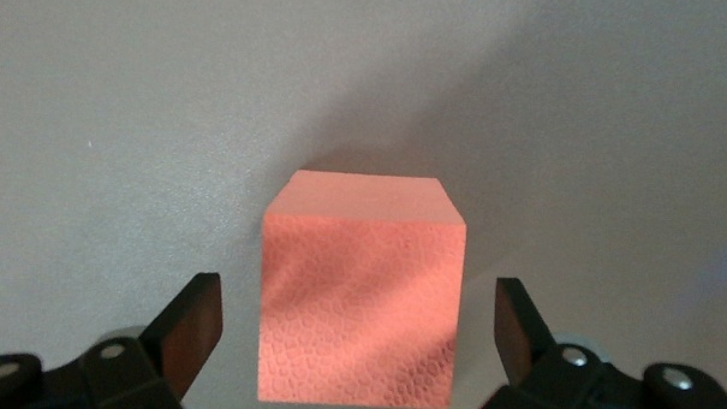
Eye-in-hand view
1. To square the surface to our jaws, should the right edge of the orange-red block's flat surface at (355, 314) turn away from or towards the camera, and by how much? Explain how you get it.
Normal (right, down, forward): x=-0.02, y=0.27, z=-0.96
Line between the fingertips: x=1.00, y=-0.01, z=-0.06
Result: turn it towards the camera by 2 deg
